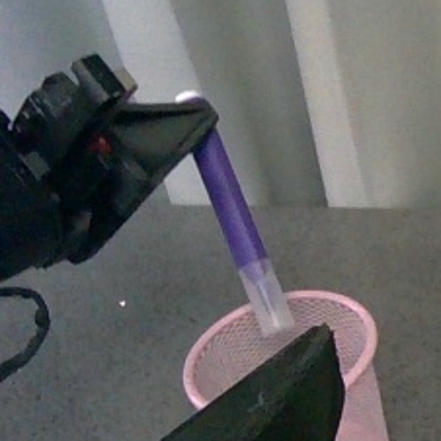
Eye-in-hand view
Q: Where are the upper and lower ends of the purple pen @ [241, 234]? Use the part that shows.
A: [202, 134] and [280, 332]
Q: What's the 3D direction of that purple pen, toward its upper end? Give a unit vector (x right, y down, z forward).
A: (-0.34, -0.91, -0.25)
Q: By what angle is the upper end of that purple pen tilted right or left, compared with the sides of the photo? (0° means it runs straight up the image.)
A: 21 deg left.
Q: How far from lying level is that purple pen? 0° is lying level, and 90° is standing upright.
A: 75 deg.
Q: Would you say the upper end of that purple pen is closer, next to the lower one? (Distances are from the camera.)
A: Yep.
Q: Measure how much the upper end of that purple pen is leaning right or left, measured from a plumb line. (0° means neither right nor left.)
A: 5 deg left.
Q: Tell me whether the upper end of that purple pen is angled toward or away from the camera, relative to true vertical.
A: Away.
